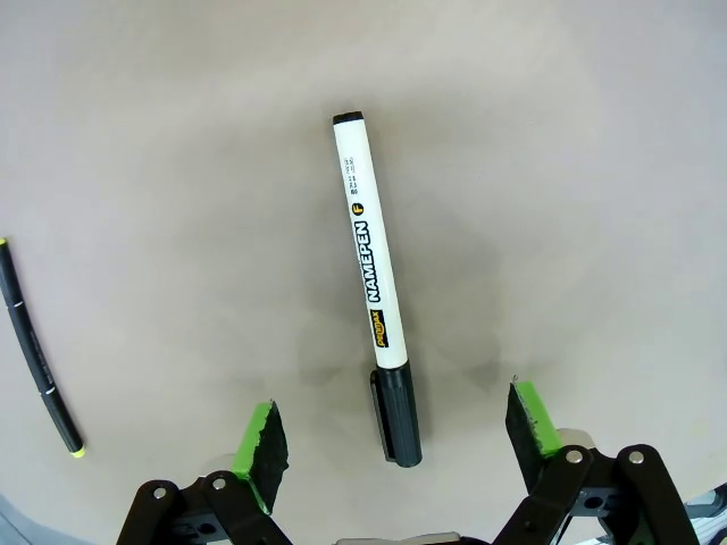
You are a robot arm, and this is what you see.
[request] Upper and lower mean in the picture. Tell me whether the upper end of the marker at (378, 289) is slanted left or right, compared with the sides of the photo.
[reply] Left
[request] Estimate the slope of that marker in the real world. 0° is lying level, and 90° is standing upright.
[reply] 2°
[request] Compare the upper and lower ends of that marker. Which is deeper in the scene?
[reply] The lower end
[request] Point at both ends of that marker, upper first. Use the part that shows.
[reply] (349, 112) and (404, 467)
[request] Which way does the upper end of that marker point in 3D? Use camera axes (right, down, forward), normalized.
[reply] [-0.16, -0.95, -0.27]
